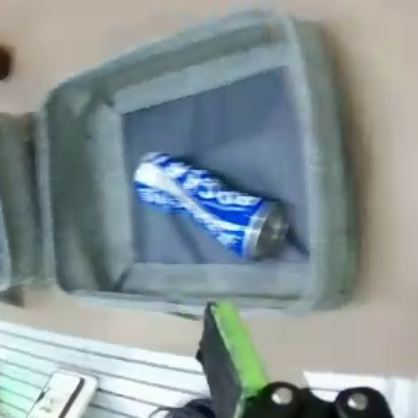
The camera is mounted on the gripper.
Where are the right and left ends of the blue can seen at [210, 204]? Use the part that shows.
[283, 242] and [137, 166]

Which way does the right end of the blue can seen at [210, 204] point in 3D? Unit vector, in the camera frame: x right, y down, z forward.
(0.76, 0.41, -0.50)

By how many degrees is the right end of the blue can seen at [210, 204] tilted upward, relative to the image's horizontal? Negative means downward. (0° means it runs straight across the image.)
-28

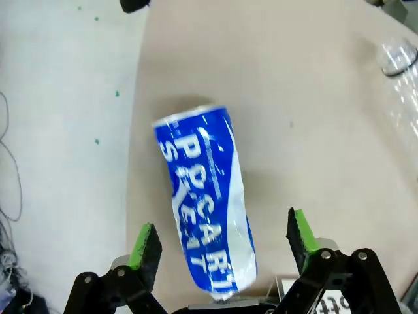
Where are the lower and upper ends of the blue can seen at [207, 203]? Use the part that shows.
[226, 298] and [189, 108]

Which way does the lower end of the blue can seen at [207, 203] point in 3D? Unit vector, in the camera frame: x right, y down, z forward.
(0.18, 0.98, 0.13)

